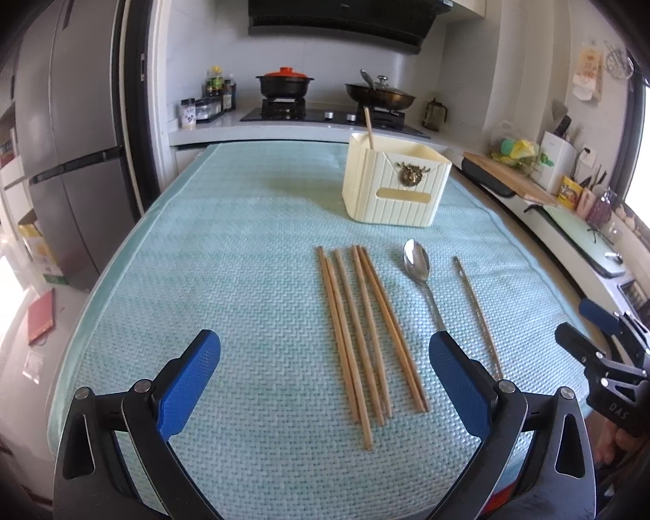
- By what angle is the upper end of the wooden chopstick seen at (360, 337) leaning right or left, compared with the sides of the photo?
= 14 degrees left
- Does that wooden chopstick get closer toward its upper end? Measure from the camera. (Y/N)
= N
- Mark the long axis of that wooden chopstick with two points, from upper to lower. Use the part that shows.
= (336, 249) and (382, 425)
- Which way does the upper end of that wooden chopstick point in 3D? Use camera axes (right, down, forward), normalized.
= (-0.13, -0.63, 0.76)
